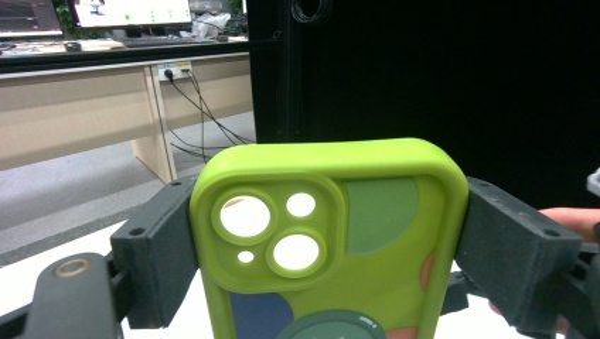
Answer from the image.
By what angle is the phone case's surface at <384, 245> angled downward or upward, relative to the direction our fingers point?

downward by 2 deg

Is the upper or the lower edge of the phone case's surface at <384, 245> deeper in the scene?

the lower edge

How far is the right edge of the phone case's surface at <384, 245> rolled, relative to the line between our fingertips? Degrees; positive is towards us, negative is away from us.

-4

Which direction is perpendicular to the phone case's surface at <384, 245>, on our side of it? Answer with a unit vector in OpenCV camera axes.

x=0.07, y=0.33, z=-0.94

